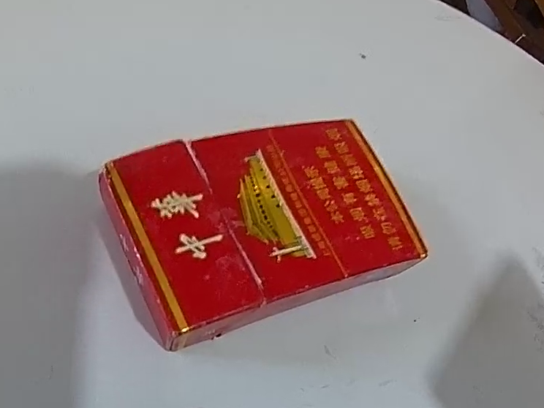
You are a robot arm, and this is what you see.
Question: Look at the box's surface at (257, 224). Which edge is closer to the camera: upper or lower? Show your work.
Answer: Normal (right, down, forward): (0.31, -0.52, -0.80)
Result: The lower edge

